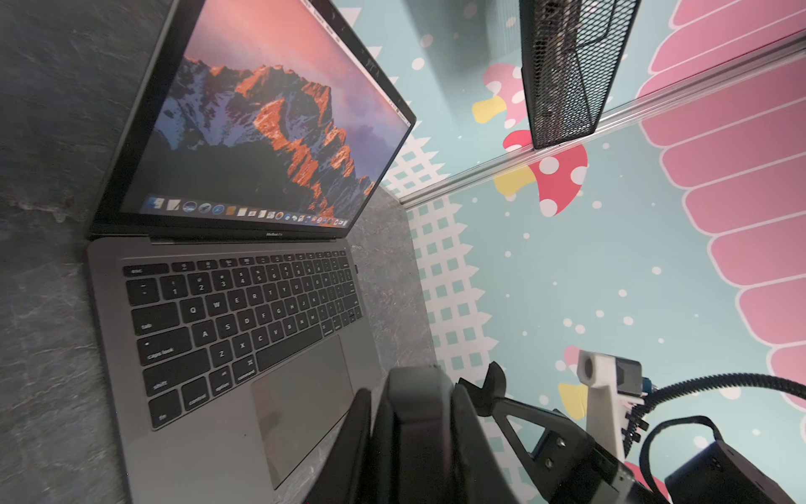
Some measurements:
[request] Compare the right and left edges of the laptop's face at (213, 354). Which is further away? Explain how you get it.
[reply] Normal (right, down, forward): [0.90, -0.26, -0.34]
Result: Right.
